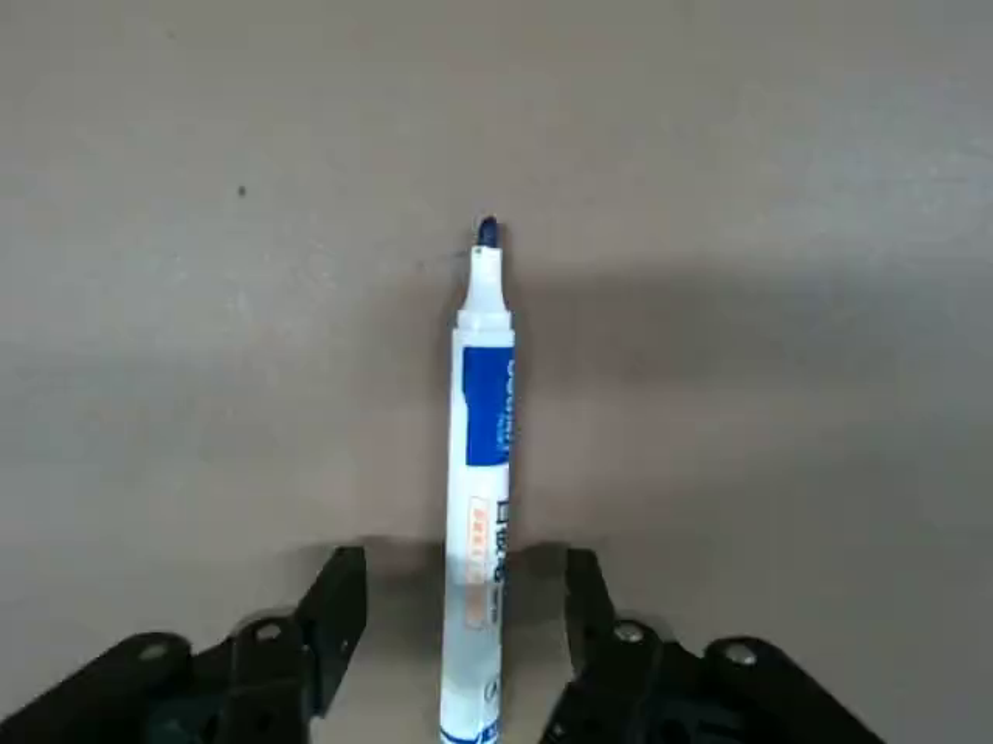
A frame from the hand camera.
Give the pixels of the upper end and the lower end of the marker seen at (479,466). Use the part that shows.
(488,217) and (468,743)
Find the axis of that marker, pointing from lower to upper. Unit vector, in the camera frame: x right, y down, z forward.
[0.04, -1.00, -0.08]
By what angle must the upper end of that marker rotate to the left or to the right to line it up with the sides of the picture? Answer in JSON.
{"turn": "left", "degrees": 2}
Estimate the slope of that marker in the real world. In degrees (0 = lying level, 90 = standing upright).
1°
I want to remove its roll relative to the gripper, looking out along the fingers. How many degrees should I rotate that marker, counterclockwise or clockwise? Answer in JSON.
{"turn": "CCW", "degrees": 3}
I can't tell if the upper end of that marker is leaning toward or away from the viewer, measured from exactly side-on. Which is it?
toward
